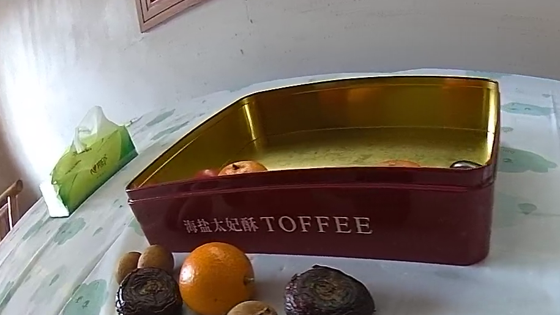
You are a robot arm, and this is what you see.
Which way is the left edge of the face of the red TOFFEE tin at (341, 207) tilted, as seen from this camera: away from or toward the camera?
away from the camera
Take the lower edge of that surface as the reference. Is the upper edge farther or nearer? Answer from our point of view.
nearer
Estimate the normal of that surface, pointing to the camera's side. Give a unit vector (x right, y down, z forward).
(-0.46, 0.41, -0.79)
